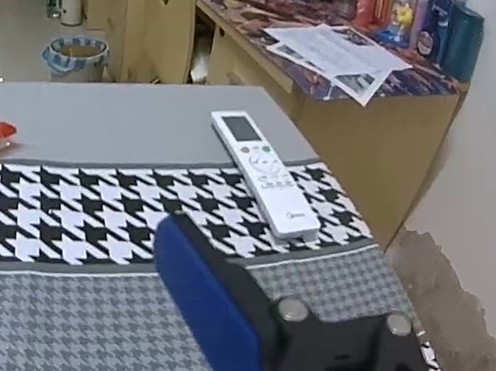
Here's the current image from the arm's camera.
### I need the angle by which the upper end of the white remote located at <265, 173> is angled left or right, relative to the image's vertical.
32° left.

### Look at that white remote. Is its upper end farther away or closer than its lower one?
Farther away.

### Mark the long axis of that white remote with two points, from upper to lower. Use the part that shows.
<220, 105> and <305, 242>

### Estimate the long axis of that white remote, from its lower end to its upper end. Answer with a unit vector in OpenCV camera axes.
[-0.40, -0.65, 0.64]

